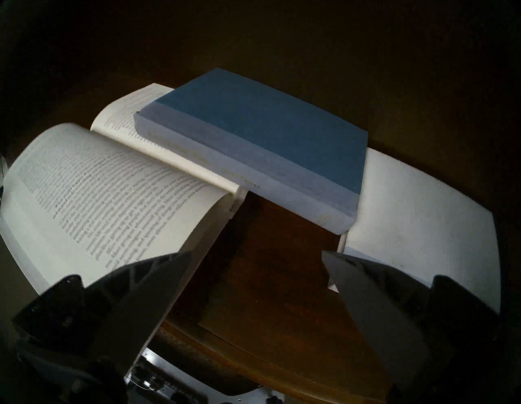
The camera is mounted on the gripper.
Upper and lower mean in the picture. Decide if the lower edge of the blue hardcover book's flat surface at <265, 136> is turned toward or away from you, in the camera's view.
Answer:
Toward me.
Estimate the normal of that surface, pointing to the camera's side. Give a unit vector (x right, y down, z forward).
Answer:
x=0.19, y=-0.56, z=-0.80
